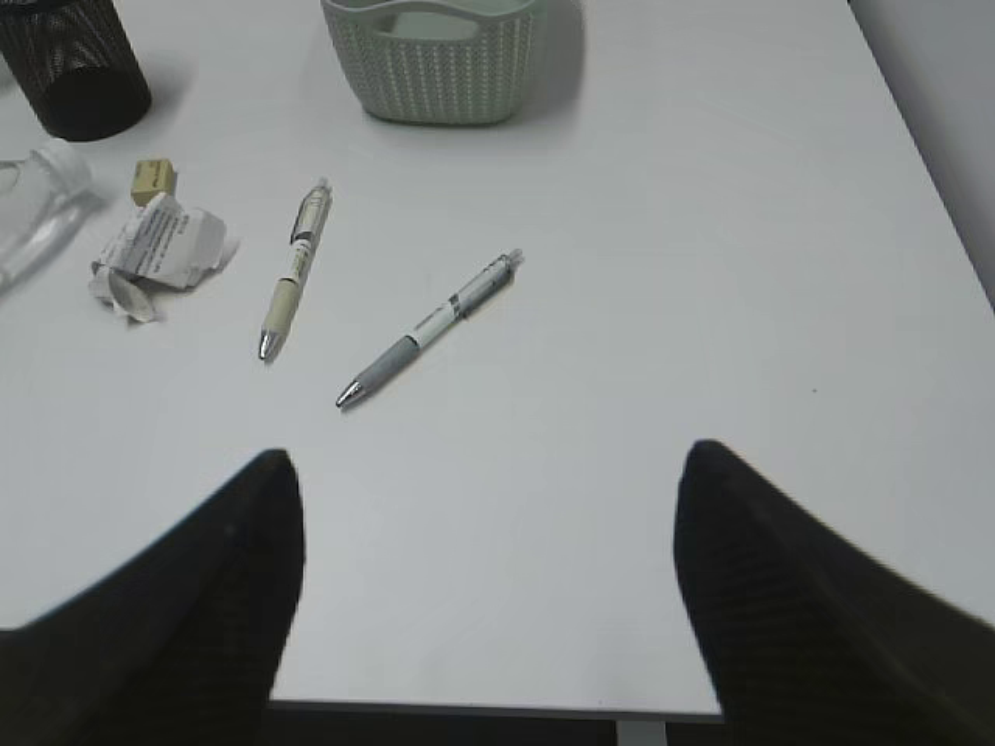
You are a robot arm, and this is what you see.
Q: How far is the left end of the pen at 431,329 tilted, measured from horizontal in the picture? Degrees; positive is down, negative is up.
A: 40
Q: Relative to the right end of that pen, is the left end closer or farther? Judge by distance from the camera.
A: Closer
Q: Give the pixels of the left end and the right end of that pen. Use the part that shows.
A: 338,407 and 522,253
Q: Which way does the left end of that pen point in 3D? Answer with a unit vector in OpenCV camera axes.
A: [-0.67, 0.61, -0.42]
